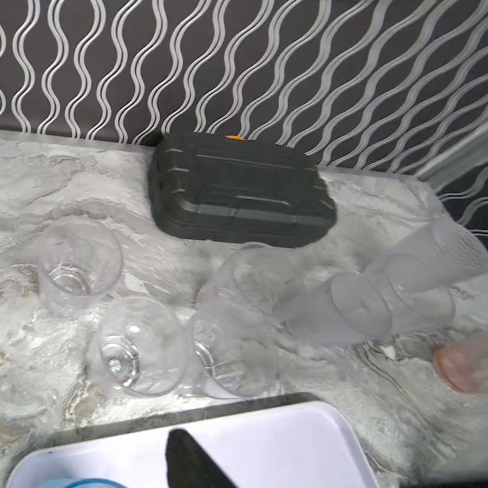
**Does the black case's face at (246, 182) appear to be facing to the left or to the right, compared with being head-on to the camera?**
Right.

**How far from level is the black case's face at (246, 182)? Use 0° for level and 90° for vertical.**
2°.

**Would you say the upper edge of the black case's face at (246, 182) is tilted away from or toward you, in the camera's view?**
Away.

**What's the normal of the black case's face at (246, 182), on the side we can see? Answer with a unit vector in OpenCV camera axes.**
(0.56, -0.50, -0.66)

